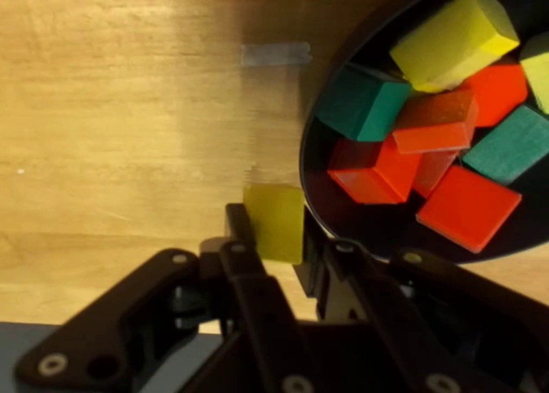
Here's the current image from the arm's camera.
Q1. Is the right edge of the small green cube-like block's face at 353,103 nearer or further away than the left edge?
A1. Nearer

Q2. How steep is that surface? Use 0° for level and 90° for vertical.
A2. 49°

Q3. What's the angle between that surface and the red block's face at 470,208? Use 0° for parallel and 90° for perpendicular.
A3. 23°

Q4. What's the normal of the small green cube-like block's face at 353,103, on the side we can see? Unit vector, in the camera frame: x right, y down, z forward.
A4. [-0.54, 0.07, -0.84]

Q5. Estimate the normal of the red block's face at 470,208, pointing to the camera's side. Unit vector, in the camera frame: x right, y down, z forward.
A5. [-0.41, -0.30, -0.86]

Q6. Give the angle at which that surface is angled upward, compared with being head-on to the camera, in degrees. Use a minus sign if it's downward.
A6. 16

